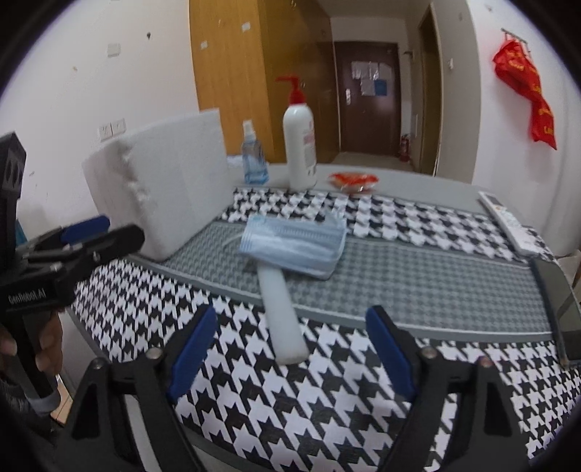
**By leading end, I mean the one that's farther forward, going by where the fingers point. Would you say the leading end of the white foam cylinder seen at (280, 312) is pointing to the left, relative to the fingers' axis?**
Yes.

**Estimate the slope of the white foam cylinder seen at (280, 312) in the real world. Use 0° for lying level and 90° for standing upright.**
0°.

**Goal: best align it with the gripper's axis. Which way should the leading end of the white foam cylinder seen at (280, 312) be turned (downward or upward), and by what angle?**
Turn it down by 21°.

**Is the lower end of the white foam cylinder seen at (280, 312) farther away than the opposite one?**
No.

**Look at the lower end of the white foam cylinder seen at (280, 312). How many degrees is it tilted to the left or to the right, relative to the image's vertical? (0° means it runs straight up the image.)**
Right by 14°.

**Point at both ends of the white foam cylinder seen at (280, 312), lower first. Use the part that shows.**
(294, 364) and (267, 259)

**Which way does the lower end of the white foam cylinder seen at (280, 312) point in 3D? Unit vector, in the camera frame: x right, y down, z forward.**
(0.22, 0.53, -0.82)

